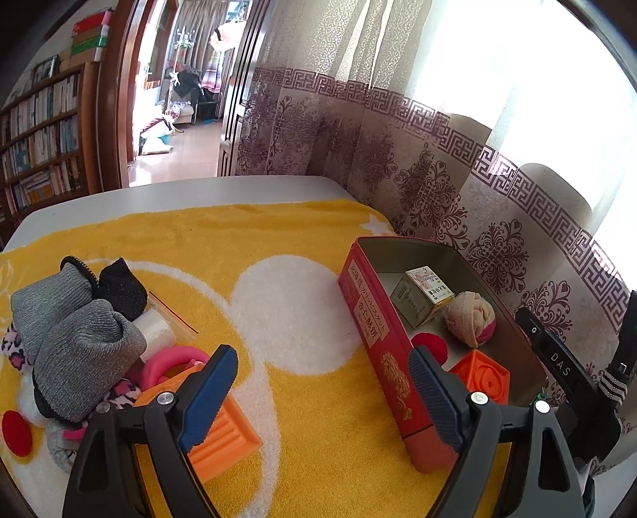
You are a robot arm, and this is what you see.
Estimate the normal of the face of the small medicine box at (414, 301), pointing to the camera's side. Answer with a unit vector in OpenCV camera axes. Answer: x=-0.84, y=0.13, z=-0.53
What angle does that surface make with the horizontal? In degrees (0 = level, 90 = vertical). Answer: 88 degrees
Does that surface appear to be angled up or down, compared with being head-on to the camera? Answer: Down
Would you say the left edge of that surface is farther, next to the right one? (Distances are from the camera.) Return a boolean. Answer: True
